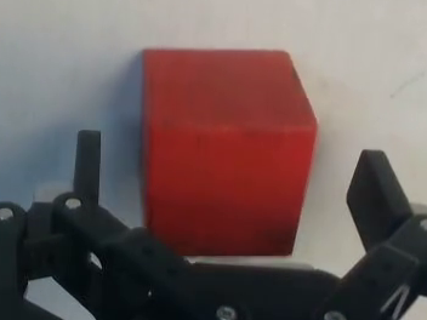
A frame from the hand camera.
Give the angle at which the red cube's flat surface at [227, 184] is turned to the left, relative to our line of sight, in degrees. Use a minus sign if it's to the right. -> -7
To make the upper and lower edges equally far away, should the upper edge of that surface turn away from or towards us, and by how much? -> turn it away from us by 37°
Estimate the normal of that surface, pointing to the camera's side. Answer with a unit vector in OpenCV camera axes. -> [0.08, 0.57, -0.82]
